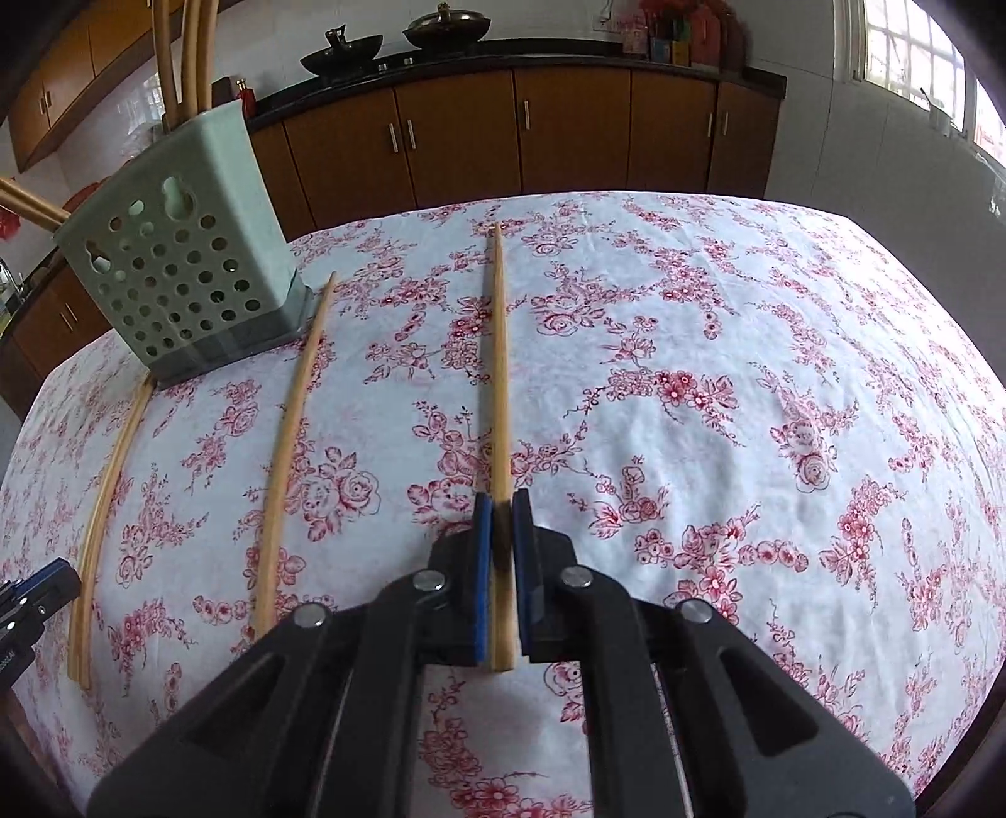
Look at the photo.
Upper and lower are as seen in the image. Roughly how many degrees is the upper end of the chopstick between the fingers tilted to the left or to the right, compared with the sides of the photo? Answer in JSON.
{"direction": "left", "degrees": 1}
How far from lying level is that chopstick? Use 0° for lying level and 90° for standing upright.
1°
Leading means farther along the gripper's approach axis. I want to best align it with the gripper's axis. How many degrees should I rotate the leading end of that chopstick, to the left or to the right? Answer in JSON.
{"turn": "right", "degrees": 1}
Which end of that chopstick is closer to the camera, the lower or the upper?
the lower end
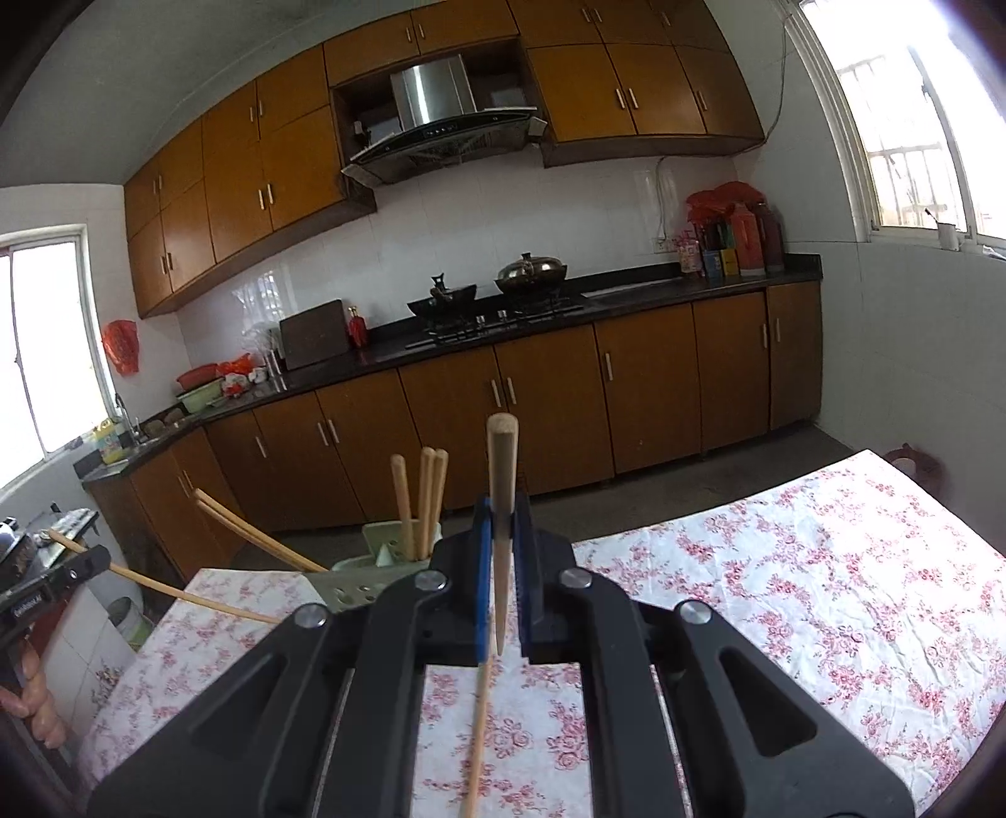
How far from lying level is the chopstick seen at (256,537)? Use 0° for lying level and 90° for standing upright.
61°
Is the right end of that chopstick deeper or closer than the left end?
deeper
